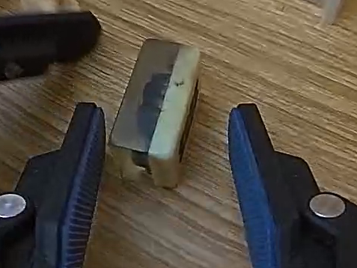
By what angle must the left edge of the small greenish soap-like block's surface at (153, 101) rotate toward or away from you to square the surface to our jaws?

Turn it 3° toward me.

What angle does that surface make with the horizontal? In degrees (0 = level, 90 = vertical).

0°.

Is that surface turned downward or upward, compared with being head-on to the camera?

Upward.

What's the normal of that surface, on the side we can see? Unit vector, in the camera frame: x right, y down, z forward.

x=-0.03, y=-0.41, z=-0.91

